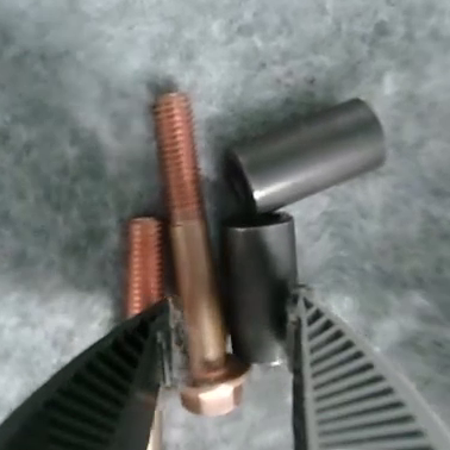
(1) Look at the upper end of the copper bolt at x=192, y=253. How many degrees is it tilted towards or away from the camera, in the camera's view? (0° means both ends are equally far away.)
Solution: towards by 7 degrees
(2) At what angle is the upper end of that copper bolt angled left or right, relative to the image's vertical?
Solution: left by 9 degrees
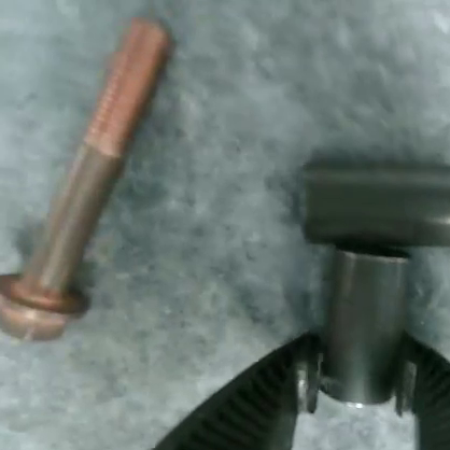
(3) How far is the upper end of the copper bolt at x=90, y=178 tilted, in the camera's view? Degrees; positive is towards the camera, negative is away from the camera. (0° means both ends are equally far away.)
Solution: 12
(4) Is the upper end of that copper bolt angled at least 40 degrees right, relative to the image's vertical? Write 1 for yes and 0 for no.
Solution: 0
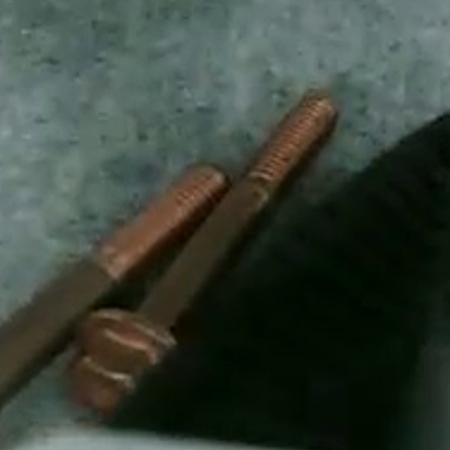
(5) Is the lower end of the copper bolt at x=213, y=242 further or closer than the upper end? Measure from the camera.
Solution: closer
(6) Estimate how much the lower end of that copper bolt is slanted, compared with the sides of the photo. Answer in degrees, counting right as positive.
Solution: -40
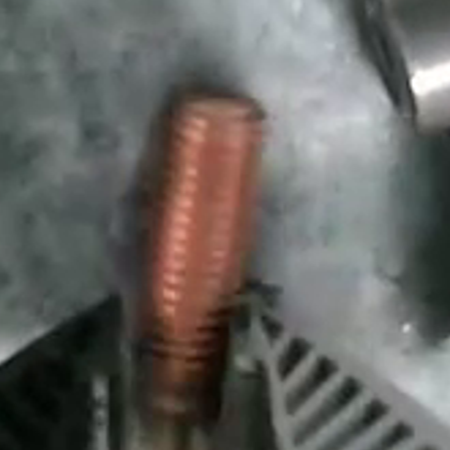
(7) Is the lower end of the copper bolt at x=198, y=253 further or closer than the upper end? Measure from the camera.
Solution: further
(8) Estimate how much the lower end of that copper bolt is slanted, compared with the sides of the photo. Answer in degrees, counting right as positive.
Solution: -9
